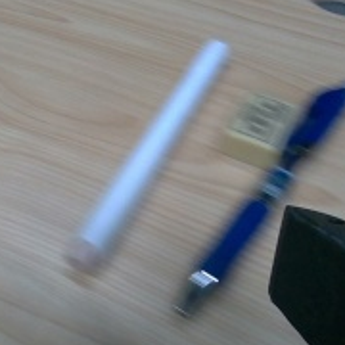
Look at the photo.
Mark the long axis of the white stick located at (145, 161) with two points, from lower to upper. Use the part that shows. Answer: (76, 268) and (221, 42)
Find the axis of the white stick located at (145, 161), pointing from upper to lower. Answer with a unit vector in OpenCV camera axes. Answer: x=-0.38, y=0.67, z=-0.63
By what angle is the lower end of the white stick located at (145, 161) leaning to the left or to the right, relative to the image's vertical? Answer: To the left by 33°.
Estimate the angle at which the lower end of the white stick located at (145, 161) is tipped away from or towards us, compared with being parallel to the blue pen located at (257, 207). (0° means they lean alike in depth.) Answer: Towards us by 5°.
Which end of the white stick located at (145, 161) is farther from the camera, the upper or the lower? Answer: The upper end.
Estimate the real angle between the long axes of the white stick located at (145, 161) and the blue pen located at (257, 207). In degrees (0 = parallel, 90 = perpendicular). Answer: 9°.
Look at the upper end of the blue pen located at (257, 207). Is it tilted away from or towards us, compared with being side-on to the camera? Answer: Away from us.
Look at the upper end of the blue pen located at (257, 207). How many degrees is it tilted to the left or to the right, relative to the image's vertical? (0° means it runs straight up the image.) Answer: To the right by 35°.
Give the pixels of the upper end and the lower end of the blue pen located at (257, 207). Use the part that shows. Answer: (344, 83) and (181, 314)
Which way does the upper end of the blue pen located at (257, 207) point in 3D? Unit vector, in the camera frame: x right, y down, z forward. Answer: x=0.53, y=-0.62, z=0.58
